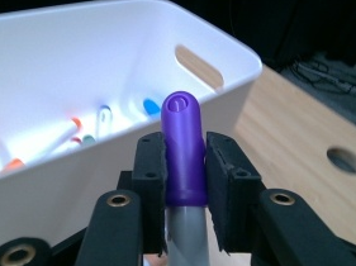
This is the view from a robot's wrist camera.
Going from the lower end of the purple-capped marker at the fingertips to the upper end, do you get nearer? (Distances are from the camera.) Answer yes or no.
no
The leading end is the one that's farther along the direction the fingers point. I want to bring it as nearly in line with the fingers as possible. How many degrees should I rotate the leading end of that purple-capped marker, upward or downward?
turn it downward by 49°
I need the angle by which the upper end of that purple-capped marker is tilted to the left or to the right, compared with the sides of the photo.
to the left by 6°
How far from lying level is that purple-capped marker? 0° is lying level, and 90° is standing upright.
21°
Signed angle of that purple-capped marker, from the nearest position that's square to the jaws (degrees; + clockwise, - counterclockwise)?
-5
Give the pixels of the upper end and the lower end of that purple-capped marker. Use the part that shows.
[179, 91] and [191, 206]
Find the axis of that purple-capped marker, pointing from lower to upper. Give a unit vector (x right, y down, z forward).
(-0.09, -0.92, 0.39)
